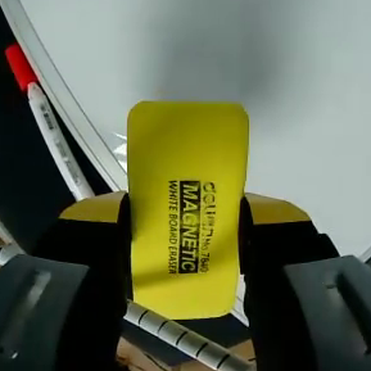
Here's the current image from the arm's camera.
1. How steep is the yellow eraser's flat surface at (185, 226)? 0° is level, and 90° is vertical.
8°
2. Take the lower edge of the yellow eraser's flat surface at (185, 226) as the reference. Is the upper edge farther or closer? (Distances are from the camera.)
Closer
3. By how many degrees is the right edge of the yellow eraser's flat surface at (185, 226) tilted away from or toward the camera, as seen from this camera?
1° away
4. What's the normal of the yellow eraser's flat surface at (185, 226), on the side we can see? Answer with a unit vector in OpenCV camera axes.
x=0.01, y=0.26, z=-0.96
